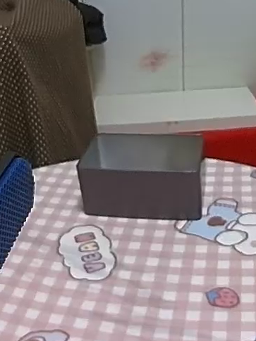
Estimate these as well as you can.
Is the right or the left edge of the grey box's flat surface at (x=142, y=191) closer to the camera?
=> Right
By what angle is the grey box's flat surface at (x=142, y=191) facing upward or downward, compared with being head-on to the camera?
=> Down by 33 deg
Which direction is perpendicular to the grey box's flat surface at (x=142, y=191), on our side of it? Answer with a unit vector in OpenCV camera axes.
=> (-0.21, 0.50, -0.84)
